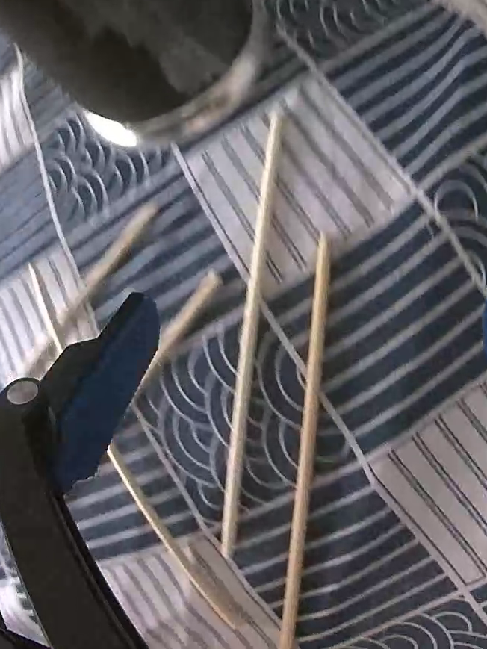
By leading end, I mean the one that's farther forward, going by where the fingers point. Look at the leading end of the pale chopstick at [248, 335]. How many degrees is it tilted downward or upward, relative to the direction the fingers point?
55° upward

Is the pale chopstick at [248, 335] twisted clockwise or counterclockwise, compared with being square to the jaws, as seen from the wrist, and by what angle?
7° clockwise

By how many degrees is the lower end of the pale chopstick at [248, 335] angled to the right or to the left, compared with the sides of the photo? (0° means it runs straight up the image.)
7° to the left

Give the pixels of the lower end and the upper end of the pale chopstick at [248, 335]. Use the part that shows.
[227, 558] and [279, 109]

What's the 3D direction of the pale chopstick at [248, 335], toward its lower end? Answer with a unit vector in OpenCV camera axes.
(-0.13, 0.99, -0.02)

